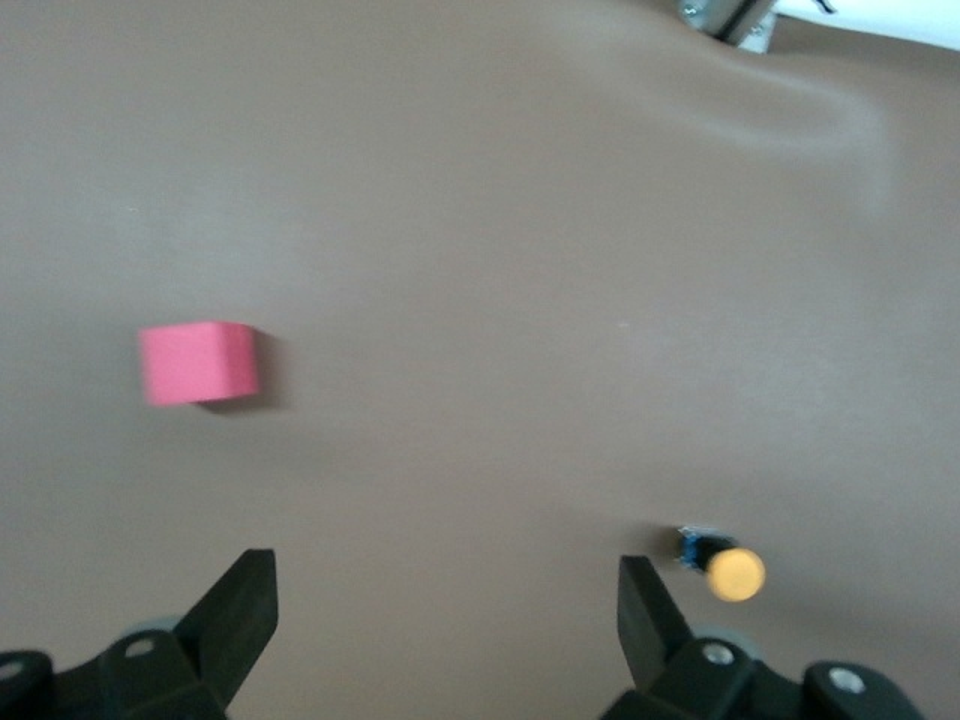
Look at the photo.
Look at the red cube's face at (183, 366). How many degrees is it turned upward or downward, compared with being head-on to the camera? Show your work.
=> Normal (right, down, forward): [-0.03, 0.00, -1.00]
Result: 1° down
